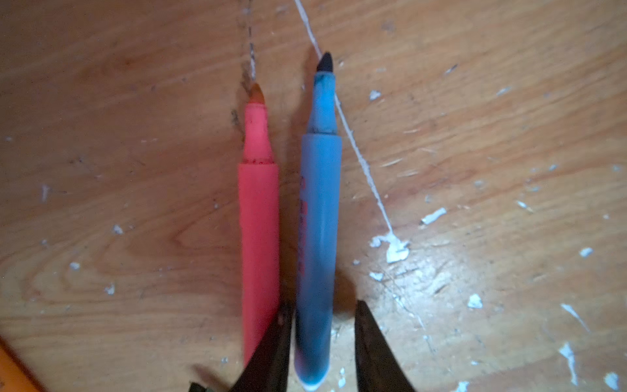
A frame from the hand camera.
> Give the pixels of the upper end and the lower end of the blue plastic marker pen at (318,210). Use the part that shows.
(325,52) and (311,391)
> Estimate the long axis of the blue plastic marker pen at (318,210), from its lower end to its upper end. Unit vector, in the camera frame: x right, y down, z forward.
(0.04, -0.99, -0.16)
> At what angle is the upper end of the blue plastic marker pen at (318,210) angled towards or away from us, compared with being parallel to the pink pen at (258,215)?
0°.
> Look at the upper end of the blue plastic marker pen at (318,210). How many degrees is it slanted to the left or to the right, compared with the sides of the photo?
2° right.
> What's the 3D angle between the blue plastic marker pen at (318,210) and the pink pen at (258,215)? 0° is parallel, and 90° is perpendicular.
2°.
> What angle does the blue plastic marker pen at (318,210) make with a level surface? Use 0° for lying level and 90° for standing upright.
3°.
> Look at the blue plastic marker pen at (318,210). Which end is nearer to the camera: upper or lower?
Upper.
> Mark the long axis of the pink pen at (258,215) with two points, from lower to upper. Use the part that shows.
(262,362) and (255,83)
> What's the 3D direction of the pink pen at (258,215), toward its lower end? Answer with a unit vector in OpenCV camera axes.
(-0.01, 0.99, 0.17)
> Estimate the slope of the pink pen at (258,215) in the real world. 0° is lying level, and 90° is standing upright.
2°.
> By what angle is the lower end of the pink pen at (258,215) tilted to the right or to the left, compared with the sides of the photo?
1° right.
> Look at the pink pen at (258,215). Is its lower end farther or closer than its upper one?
Farther.
